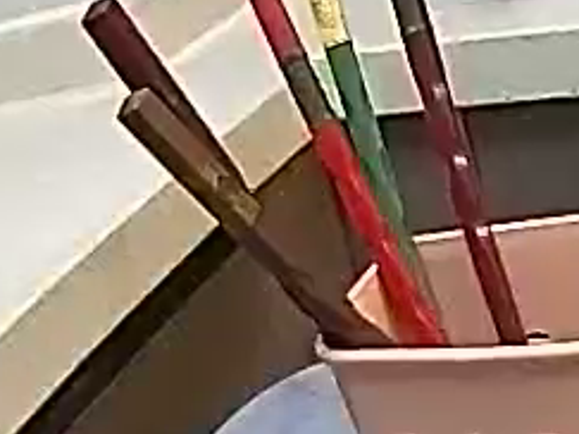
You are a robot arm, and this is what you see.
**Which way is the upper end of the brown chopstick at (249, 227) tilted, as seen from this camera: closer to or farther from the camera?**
Closer.

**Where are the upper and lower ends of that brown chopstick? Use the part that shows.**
(132, 88) and (370, 363)

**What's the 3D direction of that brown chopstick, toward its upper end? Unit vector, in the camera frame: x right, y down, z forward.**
[-0.54, -0.62, -0.58]

